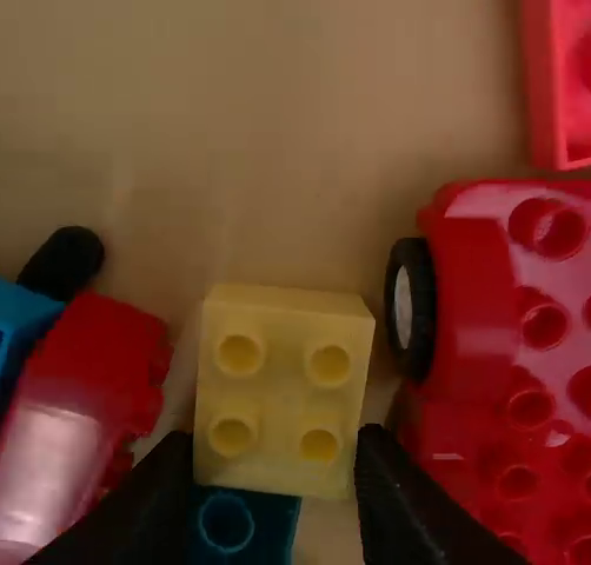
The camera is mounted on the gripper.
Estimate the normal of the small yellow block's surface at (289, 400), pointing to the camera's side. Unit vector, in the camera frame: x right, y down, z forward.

x=0.01, y=0.07, z=-1.00

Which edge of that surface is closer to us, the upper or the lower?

upper

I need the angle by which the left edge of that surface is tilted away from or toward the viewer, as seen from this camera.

0 degrees

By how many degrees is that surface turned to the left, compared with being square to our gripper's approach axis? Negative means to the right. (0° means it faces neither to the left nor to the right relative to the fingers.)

2

